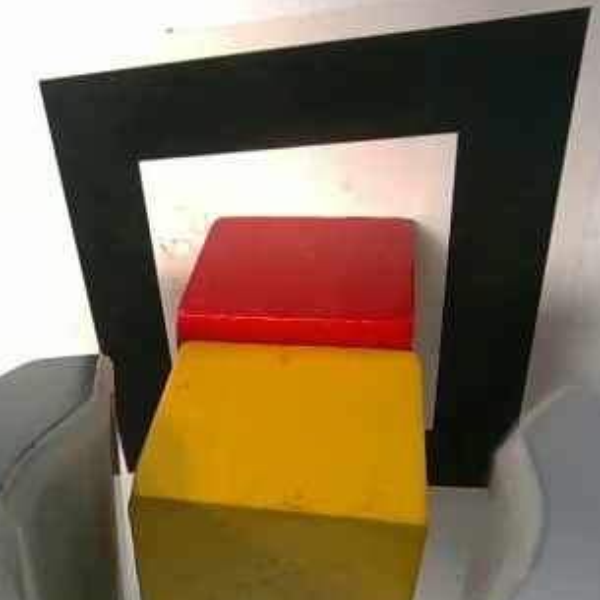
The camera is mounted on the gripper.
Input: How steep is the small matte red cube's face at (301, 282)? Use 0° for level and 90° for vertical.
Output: 89°
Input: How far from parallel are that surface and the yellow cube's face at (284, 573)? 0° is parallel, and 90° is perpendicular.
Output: 85°
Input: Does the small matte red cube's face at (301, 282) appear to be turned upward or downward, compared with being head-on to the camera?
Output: upward
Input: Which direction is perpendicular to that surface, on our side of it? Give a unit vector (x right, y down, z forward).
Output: x=0.02, y=-0.86, z=-0.51
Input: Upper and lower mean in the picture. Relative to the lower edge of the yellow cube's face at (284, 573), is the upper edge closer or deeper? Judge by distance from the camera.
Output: closer
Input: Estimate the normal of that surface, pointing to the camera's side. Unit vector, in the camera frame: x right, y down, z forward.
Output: x=-0.05, y=0.43, z=-0.90
